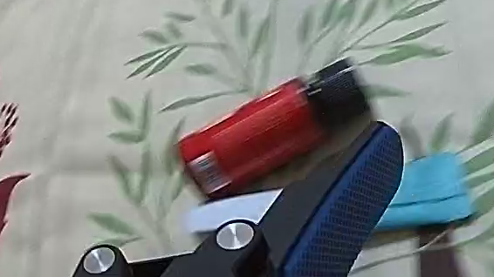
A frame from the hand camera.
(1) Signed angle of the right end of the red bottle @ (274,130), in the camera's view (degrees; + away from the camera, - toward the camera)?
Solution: -8
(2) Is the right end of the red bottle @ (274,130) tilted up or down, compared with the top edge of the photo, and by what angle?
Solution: 29° up
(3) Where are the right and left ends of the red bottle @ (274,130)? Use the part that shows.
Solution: (360,82) and (190,177)
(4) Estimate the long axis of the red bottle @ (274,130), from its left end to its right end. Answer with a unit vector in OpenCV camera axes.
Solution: (0.86, -0.48, -0.19)
